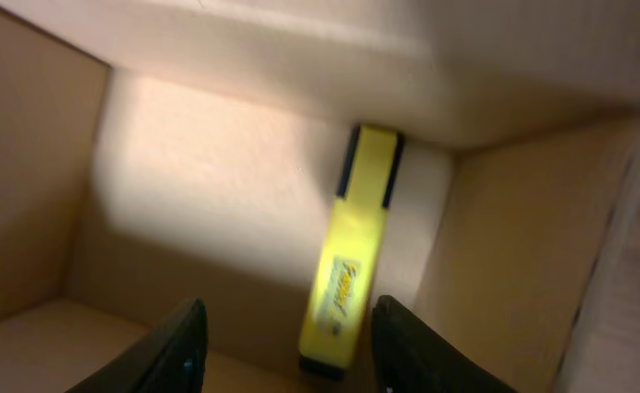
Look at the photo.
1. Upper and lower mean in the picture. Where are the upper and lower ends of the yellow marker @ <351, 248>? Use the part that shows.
<382, 129> and <318, 374>
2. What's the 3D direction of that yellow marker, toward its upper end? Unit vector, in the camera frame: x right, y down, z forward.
[0.24, -0.97, -0.06]
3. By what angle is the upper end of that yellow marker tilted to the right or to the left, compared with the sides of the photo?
15° right
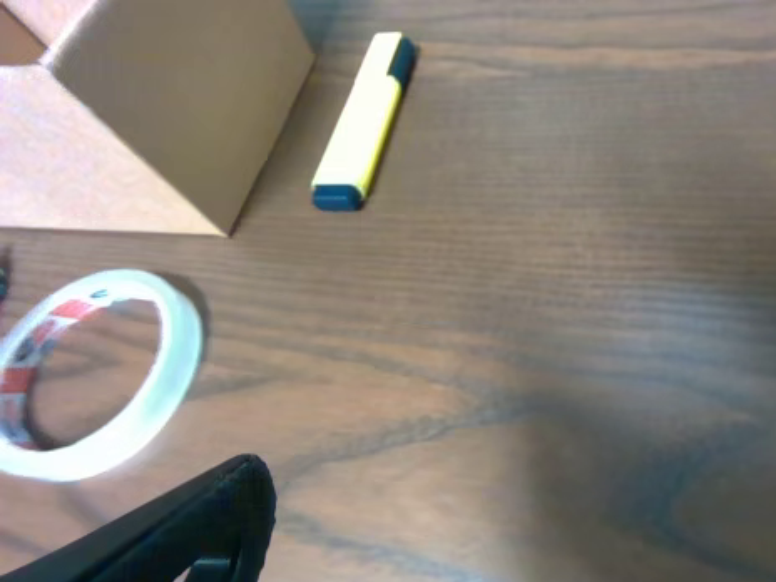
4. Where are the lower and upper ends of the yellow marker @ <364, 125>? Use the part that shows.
<331, 213> and <399, 33>
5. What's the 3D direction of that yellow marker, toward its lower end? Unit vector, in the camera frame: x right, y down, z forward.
[-0.25, 0.88, -0.40]
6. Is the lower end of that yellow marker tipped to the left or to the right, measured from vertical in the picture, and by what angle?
21° left
